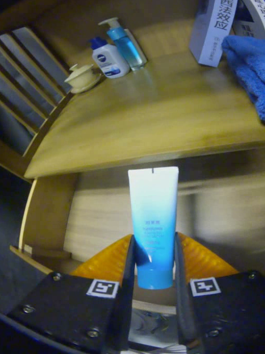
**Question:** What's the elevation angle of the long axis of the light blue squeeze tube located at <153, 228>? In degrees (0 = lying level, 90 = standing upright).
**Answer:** 22 deg

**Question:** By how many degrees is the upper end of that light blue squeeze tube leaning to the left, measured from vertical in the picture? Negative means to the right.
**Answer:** -1

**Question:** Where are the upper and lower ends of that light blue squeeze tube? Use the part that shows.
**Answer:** <154, 166> and <151, 288>

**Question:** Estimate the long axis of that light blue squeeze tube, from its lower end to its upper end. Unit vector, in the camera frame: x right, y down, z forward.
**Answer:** [0.03, -1.00, 0.03]

